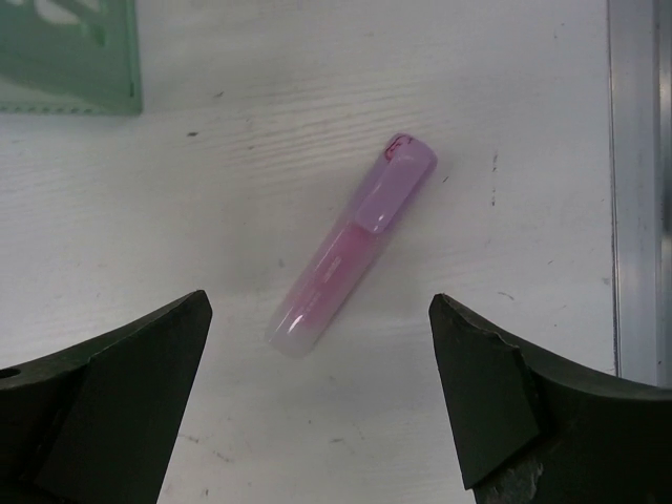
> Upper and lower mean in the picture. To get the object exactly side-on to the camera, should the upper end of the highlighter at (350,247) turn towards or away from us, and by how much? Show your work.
Ends: upper (418,138); lower (283,354)
Axis, lower to upper (right, down, forward): [0.50, -0.82, -0.28]
Result: turn it away from us by 16°
